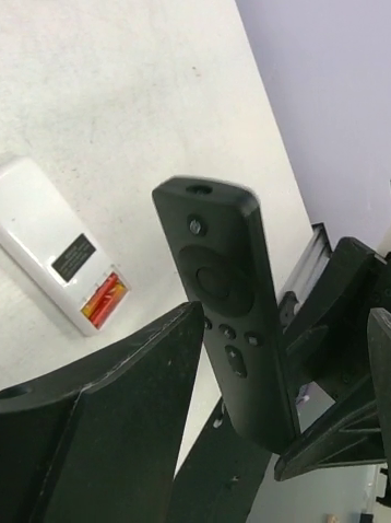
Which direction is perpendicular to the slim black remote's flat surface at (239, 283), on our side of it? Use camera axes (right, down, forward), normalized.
[-0.51, 0.62, -0.59]

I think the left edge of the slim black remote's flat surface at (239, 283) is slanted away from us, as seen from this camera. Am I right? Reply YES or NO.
YES

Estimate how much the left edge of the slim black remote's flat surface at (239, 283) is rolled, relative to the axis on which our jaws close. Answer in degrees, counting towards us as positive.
-20

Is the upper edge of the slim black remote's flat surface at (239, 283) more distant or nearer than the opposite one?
nearer

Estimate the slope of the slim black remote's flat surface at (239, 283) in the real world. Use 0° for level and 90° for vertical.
82 deg

